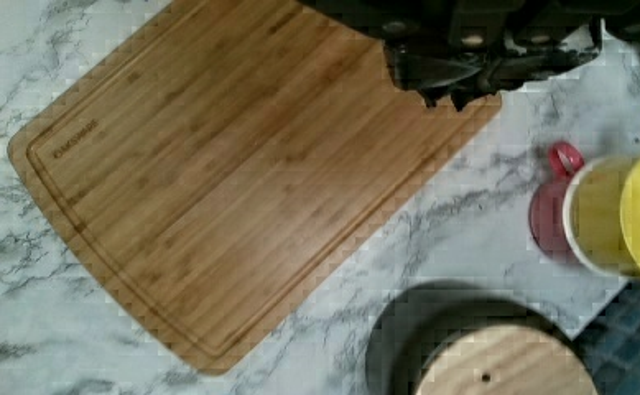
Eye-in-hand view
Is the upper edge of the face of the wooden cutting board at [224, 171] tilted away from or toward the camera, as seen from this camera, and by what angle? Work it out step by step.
Normal (right, down, forward): x=0.02, y=-0.04, z=-1.00
Result: 5° away from the camera
